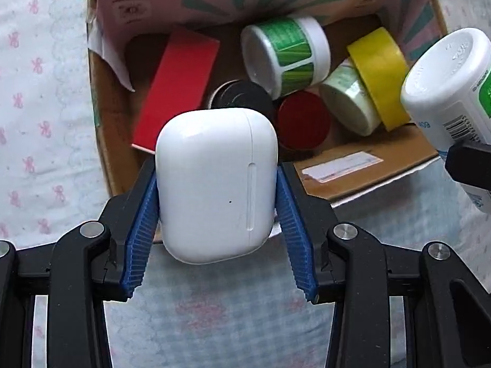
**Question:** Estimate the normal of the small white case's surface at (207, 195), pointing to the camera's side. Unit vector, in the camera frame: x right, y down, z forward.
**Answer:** (0.18, 0.21, -0.96)

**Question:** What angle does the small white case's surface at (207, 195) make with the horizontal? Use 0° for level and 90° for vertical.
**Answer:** 6 degrees

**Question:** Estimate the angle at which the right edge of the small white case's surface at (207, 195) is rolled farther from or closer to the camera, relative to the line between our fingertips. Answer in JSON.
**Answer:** {"direction": "farther", "degrees": 5}

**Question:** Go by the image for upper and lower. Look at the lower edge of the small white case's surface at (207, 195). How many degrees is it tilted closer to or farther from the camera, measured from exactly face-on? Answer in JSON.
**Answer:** {"direction": "farther", "degrees": 14}

